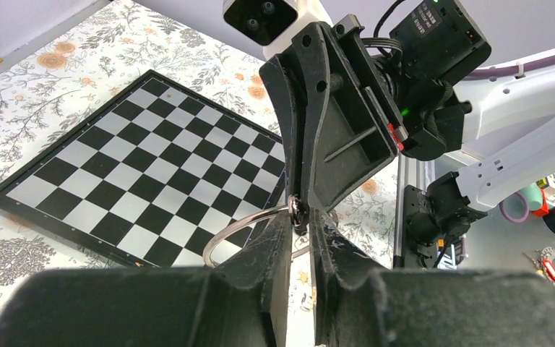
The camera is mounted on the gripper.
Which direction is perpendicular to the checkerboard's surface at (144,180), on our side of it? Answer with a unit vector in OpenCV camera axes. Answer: x=0.27, y=-0.55, z=-0.79
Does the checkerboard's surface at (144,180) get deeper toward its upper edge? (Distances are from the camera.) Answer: yep
